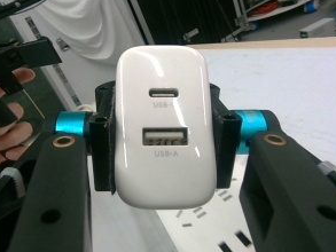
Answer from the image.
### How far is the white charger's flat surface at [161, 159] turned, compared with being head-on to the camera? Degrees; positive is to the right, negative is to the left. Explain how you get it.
Normal (right, down, forward): [0.08, -0.20, -0.98]
Result: 3

